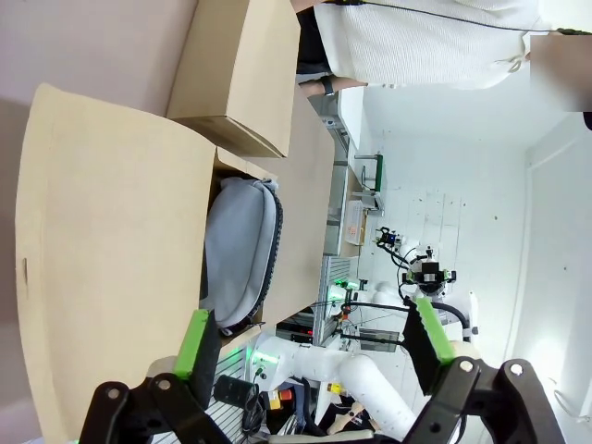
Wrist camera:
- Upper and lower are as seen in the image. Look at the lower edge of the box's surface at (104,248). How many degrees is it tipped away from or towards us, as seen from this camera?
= away from us by 8 degrees
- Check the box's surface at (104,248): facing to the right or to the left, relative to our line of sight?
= to the right
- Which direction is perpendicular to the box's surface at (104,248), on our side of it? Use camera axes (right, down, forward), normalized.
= [0.94, 0.06, -0.34]
